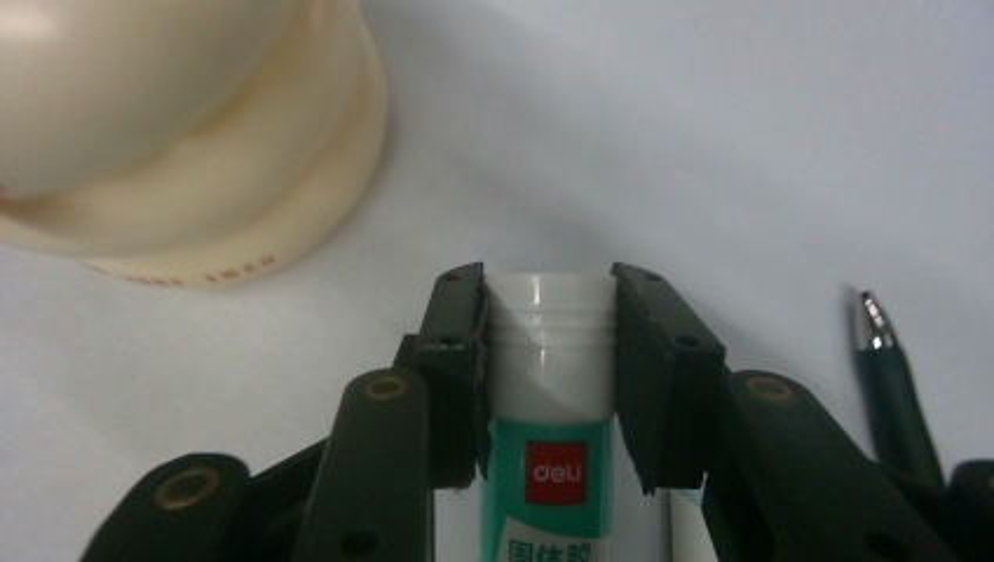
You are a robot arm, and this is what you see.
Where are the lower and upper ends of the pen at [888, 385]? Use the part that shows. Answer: [915, 487] and [864, 291]
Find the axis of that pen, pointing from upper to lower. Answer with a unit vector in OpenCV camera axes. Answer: x=0.10, y=0.97, z=-0.21
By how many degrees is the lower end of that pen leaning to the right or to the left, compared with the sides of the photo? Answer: 14° to the right
